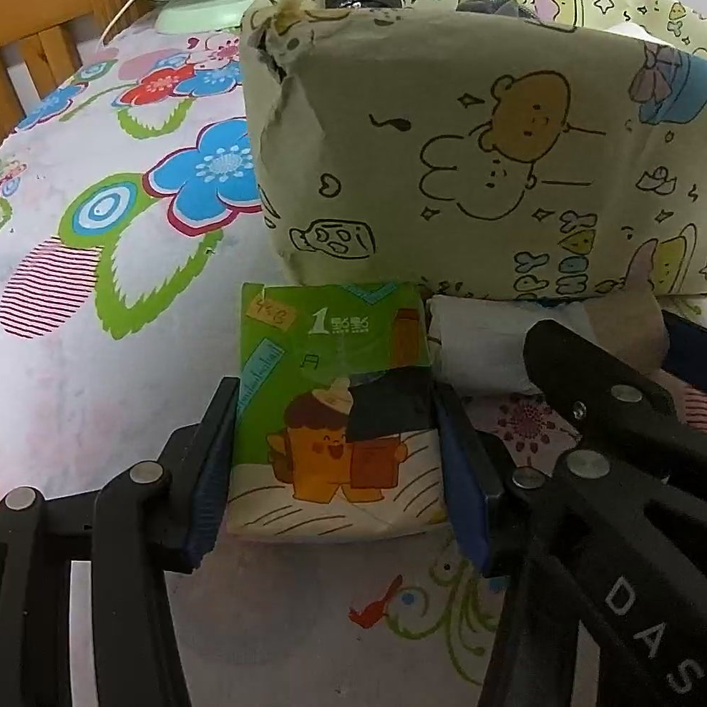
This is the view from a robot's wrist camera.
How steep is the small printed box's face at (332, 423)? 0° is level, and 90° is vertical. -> 6 degrees.
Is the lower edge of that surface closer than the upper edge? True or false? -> True.
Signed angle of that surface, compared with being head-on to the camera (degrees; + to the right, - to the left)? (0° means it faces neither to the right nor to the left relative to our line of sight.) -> 1
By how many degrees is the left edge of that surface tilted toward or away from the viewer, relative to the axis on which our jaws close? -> 0 degrees.
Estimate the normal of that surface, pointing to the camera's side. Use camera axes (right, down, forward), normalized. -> x=0.06, y=-0.44, z=-0.90
